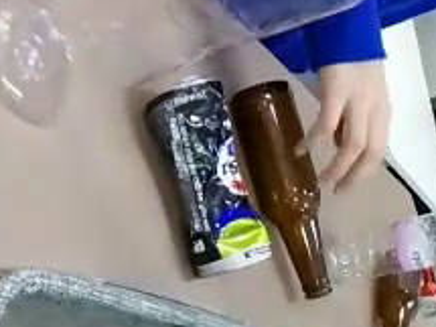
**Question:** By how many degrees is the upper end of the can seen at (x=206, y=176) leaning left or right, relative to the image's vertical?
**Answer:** left by 17°

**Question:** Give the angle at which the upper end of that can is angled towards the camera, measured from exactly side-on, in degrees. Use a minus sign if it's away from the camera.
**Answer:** -2

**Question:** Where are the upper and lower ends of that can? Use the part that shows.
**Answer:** (x=179, y=81) and (x=235, y=270)

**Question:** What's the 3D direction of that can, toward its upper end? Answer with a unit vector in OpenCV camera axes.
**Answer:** (-0.29, -0.95, 0.05)

